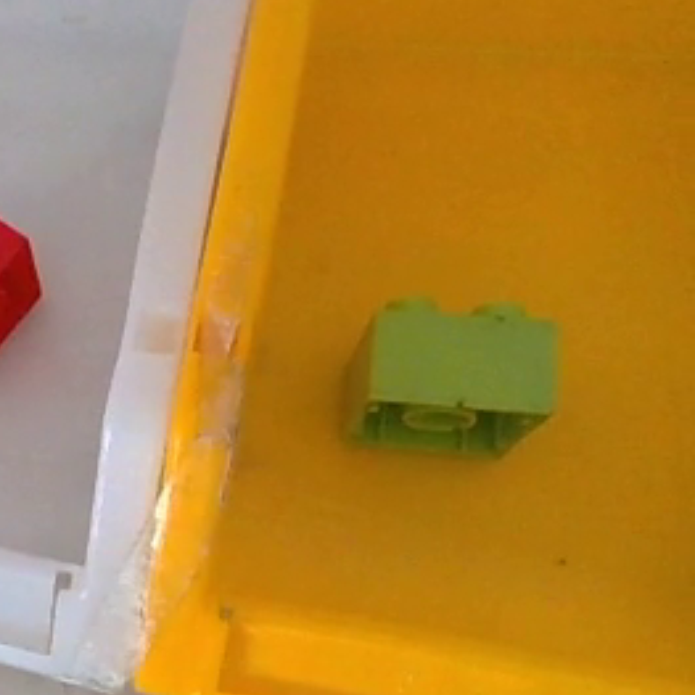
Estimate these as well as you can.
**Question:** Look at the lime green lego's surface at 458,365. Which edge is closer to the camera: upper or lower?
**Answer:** the lower edge

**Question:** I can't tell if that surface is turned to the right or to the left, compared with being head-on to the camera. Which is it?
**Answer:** to the right

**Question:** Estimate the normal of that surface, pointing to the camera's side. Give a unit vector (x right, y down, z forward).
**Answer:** x=0.14, y=-0.39, z=-0.91

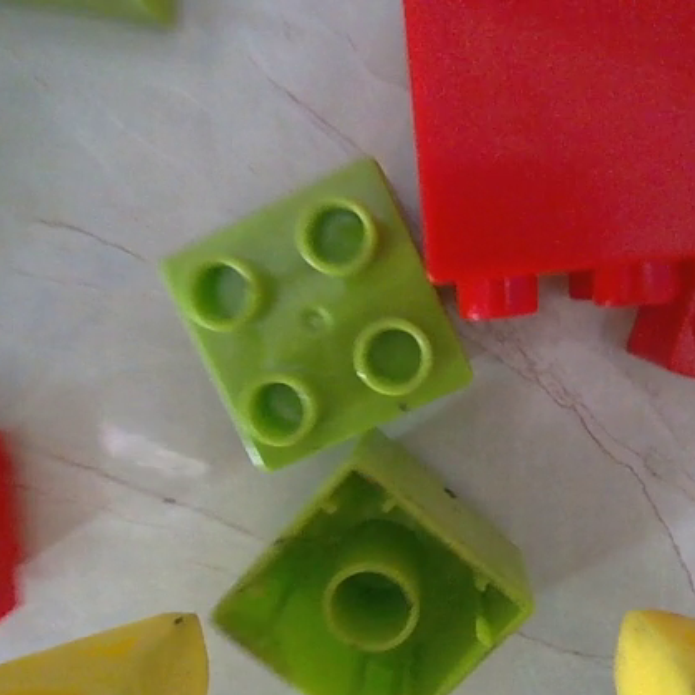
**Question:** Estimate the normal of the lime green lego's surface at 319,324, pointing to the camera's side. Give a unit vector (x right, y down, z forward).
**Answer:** x=-0.15, y=0.02, z=-0.99

